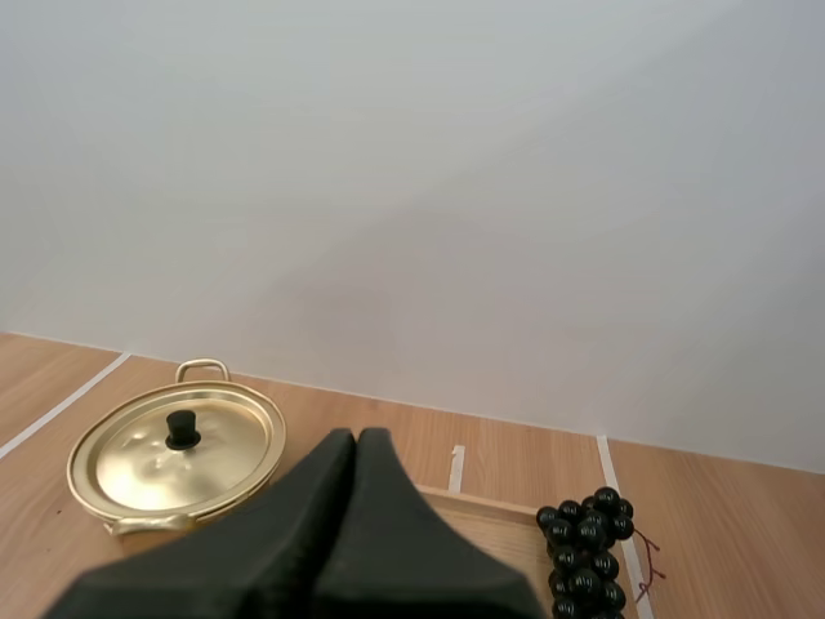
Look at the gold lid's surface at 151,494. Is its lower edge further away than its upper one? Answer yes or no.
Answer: no
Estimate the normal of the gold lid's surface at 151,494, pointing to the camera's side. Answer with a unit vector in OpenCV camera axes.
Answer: [0.08, -0.90, -0.43]
